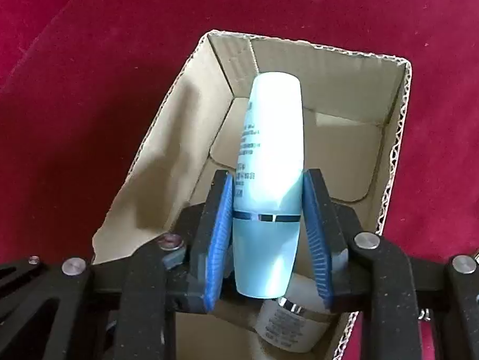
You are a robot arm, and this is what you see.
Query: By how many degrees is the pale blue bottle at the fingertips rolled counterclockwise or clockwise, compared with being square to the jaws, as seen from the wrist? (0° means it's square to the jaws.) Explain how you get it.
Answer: Ends: upper (280,72); lower (258,298)
Axis, lower to upper (right, down, forward): (0.10, -0.99, 0.01)
Fingers: (0.08, -0.50, 0.87)
Result: 6° clockwise
